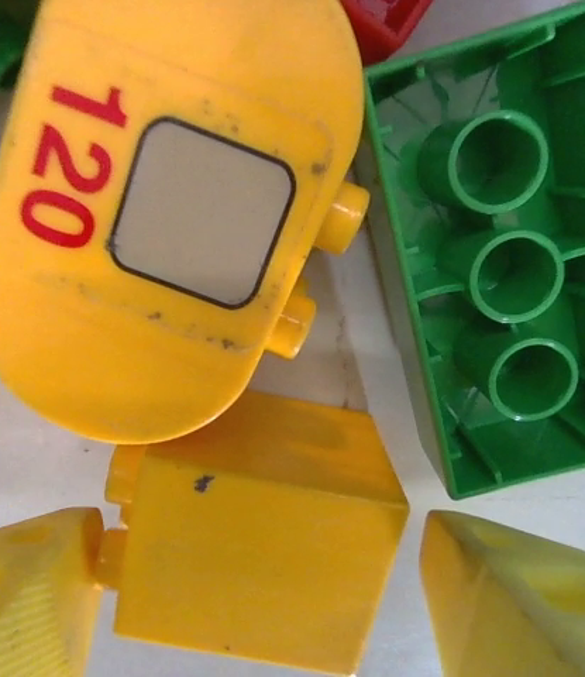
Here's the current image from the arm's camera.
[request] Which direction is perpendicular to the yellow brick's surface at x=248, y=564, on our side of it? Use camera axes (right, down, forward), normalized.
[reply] (0.06, 0.26, -0.96)
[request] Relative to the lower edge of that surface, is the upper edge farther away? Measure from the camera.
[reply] no
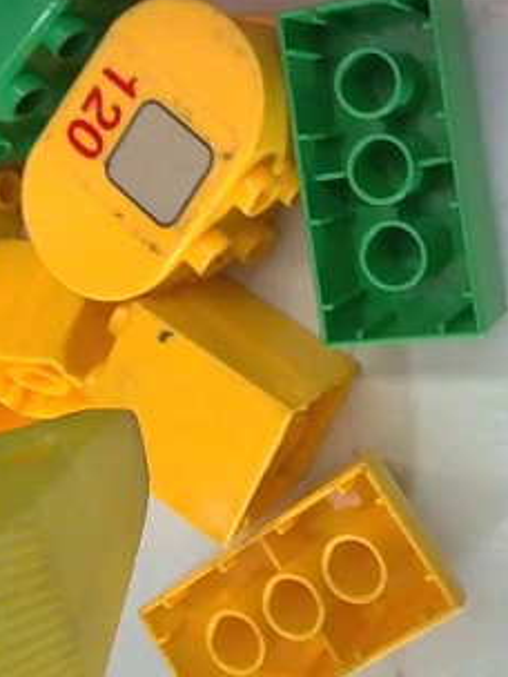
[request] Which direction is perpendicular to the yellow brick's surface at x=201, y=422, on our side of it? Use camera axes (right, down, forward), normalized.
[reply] (-0.48, 0.23, -0.85)
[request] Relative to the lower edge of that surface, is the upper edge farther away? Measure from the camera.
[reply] no
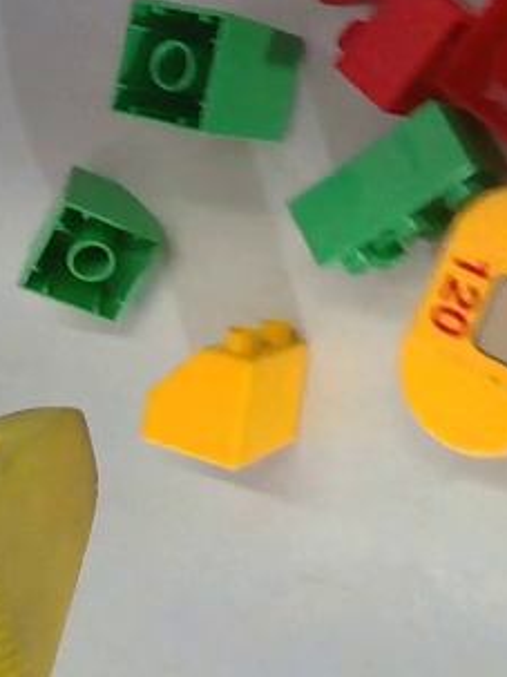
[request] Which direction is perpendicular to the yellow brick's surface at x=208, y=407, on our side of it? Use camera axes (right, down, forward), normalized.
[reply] (-0.54, 0.11, -0.83)
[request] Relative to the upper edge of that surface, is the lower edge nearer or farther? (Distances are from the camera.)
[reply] farther
